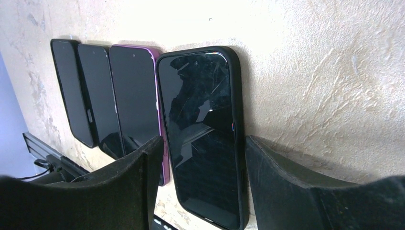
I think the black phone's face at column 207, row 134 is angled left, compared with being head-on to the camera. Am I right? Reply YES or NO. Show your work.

Normal (right, down, forward): (-0.60, 0.27, -0.75)
Result: YES

